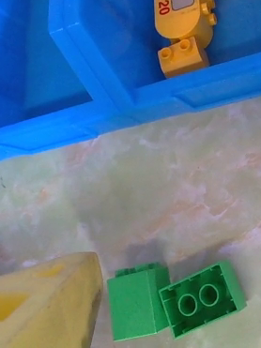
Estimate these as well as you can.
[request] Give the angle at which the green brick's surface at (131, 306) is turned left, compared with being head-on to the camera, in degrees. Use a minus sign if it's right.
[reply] 30
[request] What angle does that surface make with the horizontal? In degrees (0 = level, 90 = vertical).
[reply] 2 degrees
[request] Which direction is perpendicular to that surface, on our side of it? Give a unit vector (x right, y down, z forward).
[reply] (-0.51, -0.17, -0.84)
